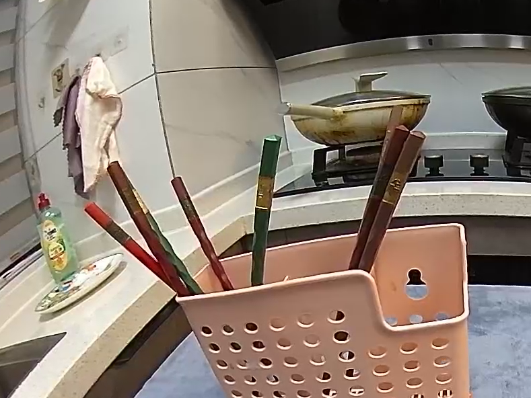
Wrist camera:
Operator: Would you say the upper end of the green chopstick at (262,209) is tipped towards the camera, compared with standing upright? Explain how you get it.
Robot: Ends: upper (273,135); lower (257,285)
Axis, lower to upper (right, down, forward): (0.06, -0.88, -0.46)
Up: (-0.26, -0.95, -0.16)
Result: Yes
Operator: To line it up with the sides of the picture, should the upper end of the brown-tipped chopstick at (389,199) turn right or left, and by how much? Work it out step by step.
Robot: Ends: upper (418,131); lower (363,269)
Result: Turn it 22 degrees left
